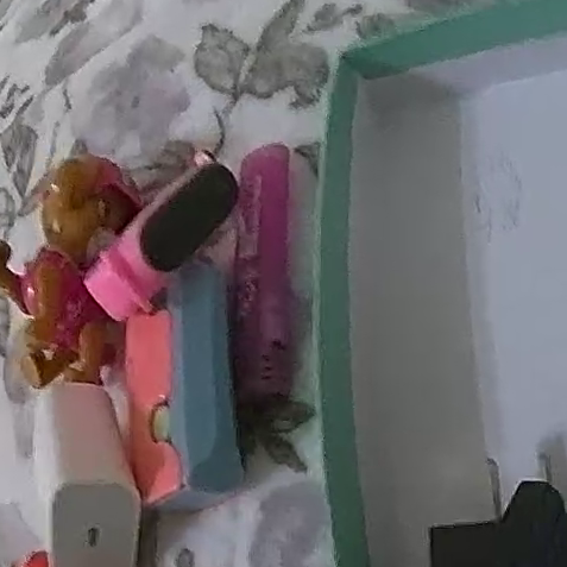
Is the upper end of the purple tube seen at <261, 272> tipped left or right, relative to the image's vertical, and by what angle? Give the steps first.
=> Ends: upper <268, 143>; lower <264, 401>
Result: Right by 1 deg
